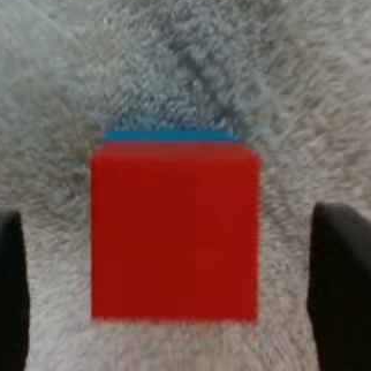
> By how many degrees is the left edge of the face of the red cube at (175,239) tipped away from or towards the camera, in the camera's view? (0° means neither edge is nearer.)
0°.
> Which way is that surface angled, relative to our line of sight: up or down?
Down.
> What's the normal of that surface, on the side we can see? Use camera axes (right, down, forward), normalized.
x=0.02, y=0.15, z=-0.99
